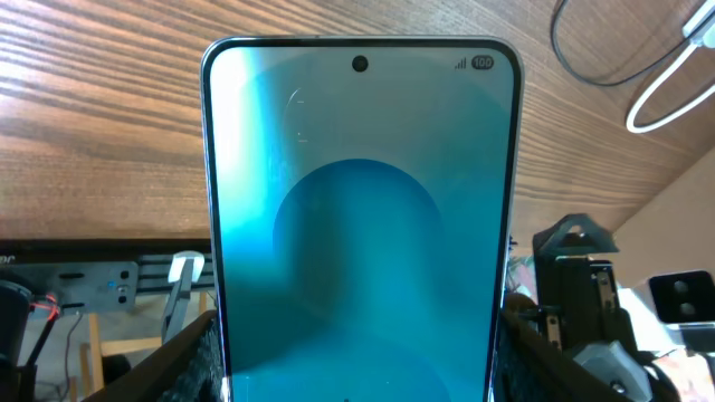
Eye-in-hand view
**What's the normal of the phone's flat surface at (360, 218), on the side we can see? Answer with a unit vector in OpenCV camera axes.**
x=0.00, y=0.21, z=-0.98

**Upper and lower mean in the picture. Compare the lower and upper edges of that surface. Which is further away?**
The lower edge.

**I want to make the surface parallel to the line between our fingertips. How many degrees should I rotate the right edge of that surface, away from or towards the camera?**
0°.

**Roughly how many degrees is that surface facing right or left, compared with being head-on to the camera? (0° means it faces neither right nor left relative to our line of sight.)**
1° right.

